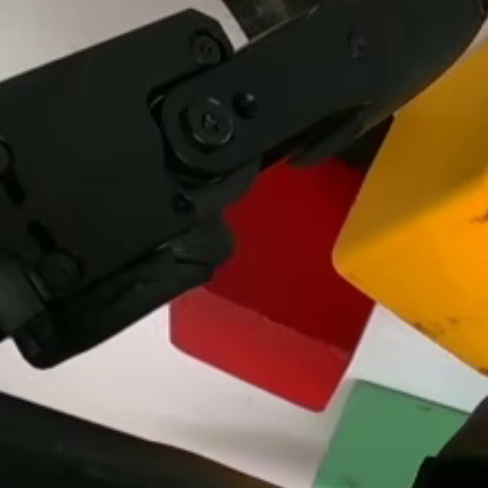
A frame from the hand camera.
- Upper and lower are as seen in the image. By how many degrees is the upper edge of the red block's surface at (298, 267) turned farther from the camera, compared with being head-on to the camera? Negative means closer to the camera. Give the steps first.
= Normal (right, down, forward): (0.12, -0.41, -0.91)
Result: 23
